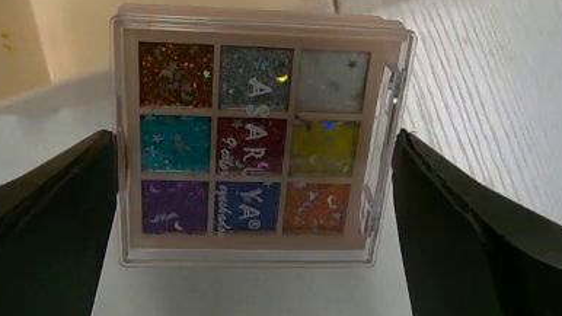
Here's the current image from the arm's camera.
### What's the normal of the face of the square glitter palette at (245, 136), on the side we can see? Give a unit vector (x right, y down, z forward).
(0.09, 0.46, -0.88)

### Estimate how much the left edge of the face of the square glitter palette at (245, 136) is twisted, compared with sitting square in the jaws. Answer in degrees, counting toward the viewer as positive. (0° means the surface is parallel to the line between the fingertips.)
6

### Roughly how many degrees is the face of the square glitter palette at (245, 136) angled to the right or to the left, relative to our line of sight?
Right by 2 degrees.

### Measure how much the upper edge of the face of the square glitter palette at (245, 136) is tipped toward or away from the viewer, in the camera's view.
Toward by 25 degrees.

